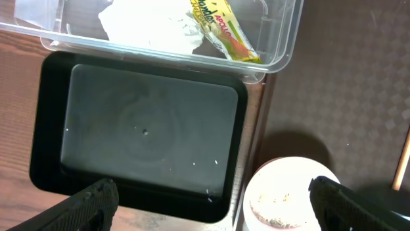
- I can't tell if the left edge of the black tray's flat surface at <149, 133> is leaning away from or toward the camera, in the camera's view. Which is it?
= Away
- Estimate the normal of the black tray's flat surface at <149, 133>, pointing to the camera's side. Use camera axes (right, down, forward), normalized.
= x=-0.10, y=0.05, z=-0.99
